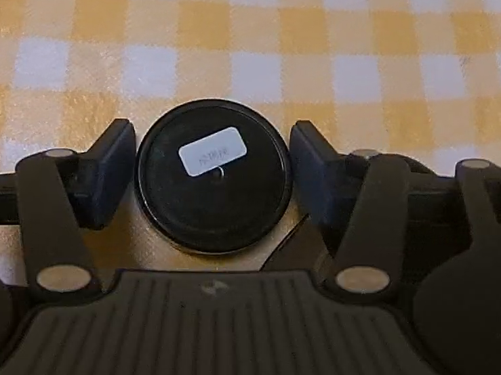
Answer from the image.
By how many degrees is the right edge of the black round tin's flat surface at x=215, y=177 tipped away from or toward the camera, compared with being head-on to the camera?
7° away
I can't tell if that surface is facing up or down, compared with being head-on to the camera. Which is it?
up
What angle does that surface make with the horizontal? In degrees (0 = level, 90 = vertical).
0°
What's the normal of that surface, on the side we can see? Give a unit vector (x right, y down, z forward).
(0.19, -0.15, -0.97)
